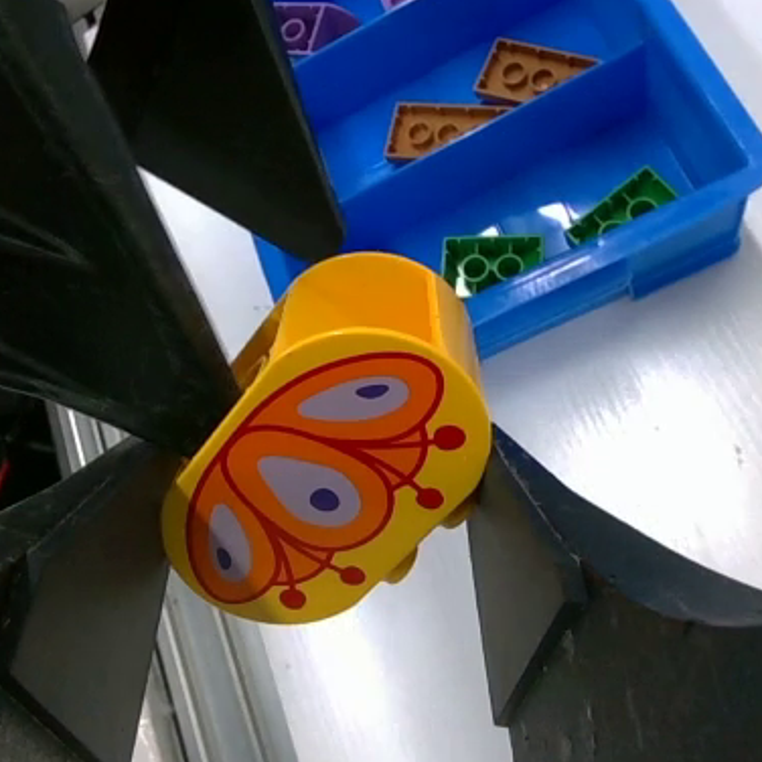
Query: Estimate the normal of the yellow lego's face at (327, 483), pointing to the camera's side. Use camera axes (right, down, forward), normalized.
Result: [0.00, 0.47, -0.88]
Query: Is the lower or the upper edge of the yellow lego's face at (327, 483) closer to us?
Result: the upper edge
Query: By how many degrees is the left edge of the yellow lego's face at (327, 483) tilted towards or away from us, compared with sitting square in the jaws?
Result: 1° away from us
